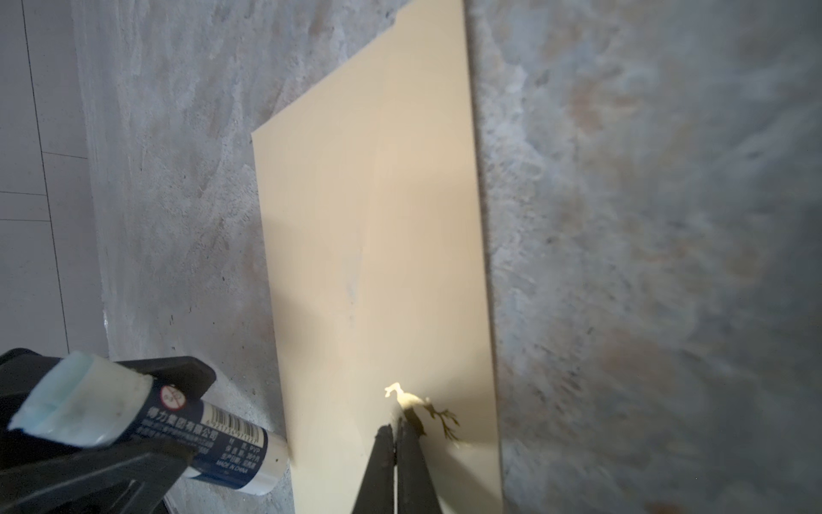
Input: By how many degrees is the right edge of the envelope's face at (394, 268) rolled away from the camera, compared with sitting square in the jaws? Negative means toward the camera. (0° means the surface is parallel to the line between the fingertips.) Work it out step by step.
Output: Normal (right, down, forward): [-0.58, 0.05, -0.81]
Line between the fingertips: [1.00, 0.00, 0.06]
Result: -39
